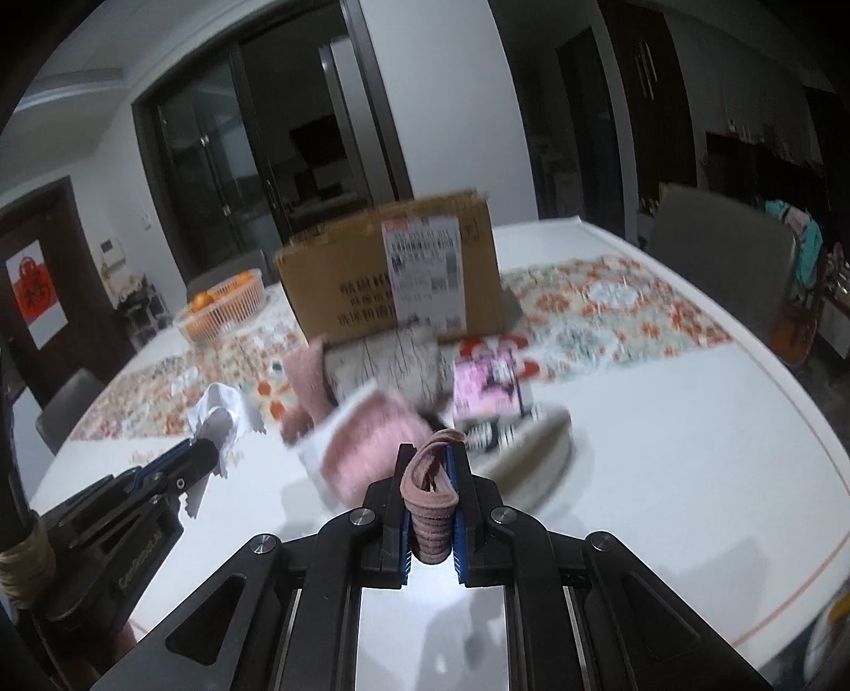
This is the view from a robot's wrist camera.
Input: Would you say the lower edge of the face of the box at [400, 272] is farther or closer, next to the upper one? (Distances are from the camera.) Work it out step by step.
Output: Normal (right, down, forward): x=-0.05, y=0.54, z=-0.84
Result: Farther
